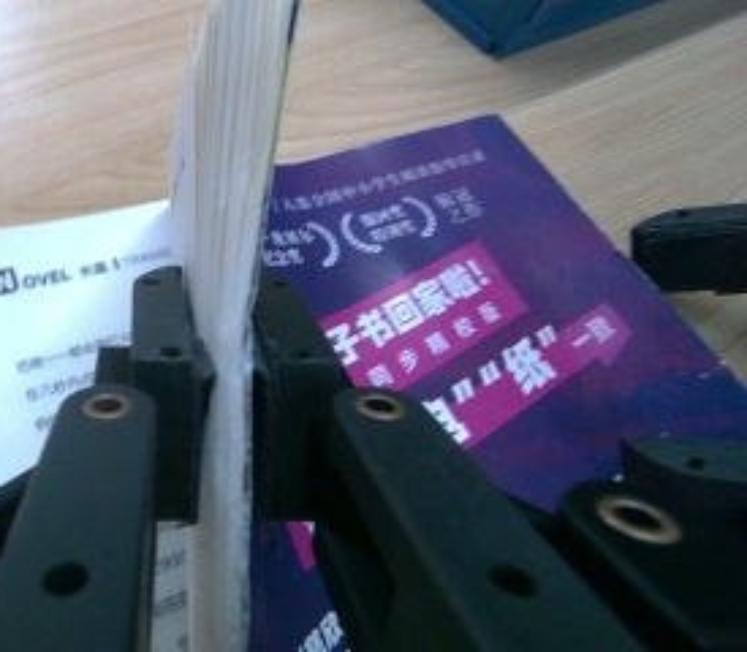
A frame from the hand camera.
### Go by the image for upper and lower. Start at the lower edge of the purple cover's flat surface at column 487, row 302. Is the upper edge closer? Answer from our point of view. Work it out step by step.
Normal (right, down, forward): (0.40, -0.49, -0.77)
Result: No

